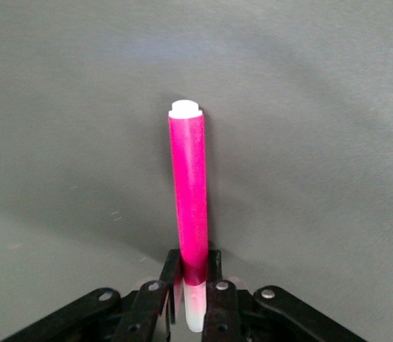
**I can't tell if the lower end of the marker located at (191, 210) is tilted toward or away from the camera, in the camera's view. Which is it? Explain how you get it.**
Ends: lower (197, 331); upper (186, 99)
Axis, upper to lower (right, down, forward): (0.03, 0.92, 0.39)
Result: Away.

